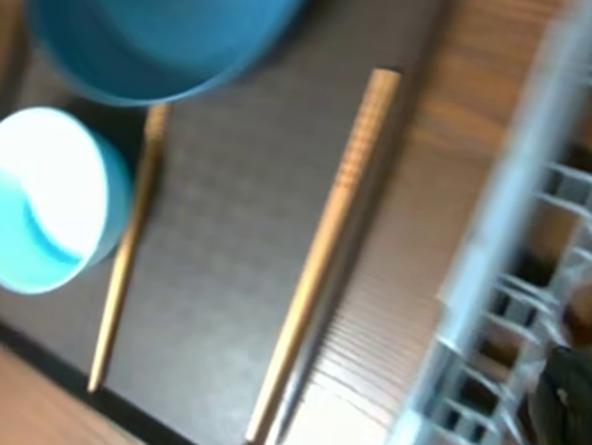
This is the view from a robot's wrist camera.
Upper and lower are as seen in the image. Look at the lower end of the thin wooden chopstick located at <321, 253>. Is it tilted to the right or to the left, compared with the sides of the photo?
To the left.
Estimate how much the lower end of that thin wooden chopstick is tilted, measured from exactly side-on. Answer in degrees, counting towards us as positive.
-10
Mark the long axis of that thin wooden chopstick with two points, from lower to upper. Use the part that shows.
<252, 441> and <387, 69>
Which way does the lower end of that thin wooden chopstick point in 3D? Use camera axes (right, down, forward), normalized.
[-0.33, 0.93, 0.12]
